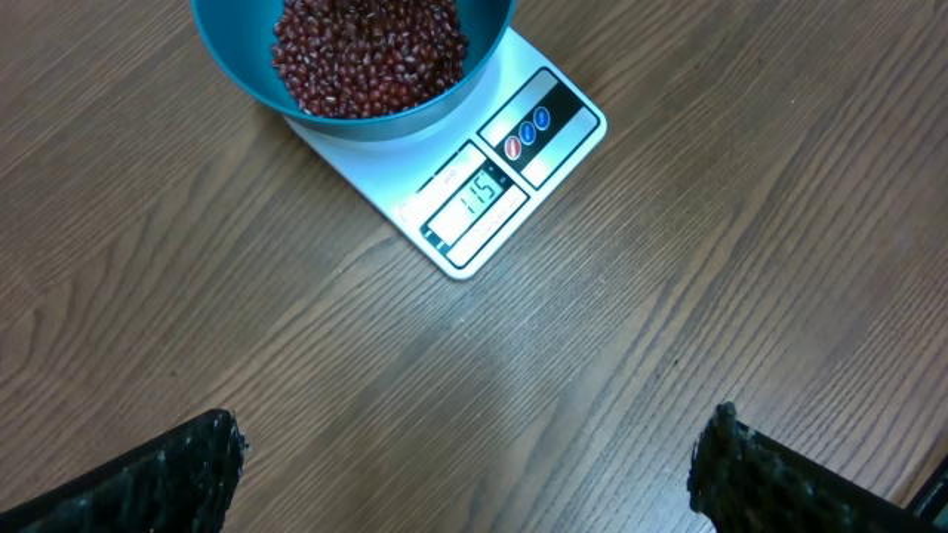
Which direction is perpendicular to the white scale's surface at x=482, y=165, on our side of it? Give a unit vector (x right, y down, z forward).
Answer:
[0.08, -0.08, -0.99]
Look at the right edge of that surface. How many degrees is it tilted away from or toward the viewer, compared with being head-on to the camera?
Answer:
6 degrees away
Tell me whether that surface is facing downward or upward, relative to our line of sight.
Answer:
up
